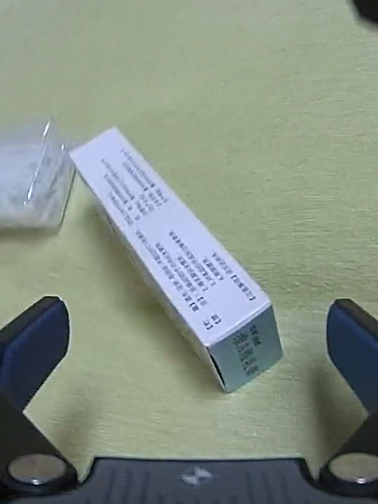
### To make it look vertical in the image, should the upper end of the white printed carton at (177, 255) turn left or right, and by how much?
turn it right by 37 degrees

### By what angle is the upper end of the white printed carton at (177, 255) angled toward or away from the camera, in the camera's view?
away from the camera by 38 degrees

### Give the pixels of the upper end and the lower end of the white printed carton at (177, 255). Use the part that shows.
(89, 137) and (267, 370)

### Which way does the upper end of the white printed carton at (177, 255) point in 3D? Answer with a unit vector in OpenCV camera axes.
(-0.51, -0.65, 0.56)

